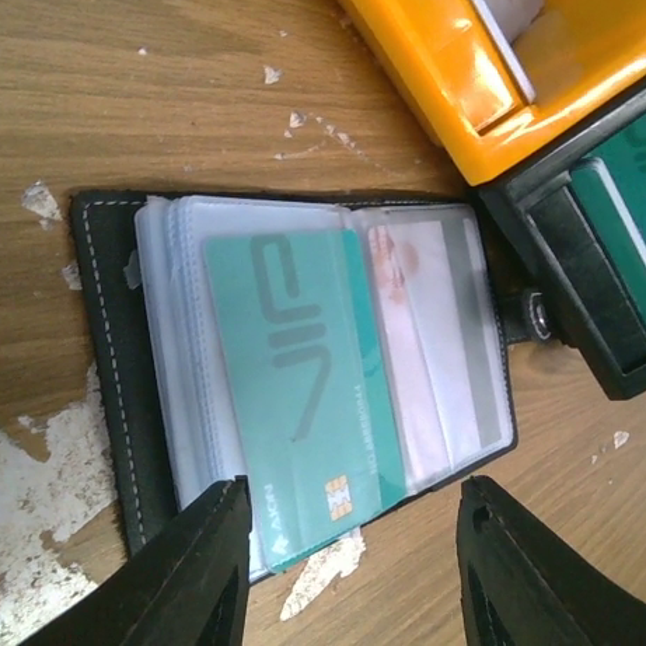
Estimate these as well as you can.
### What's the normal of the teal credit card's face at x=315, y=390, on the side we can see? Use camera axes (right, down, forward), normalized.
[0.64, -0.11, -0.76]

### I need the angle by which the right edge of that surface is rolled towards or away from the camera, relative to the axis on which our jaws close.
43° away

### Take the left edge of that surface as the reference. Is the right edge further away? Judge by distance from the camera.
yes

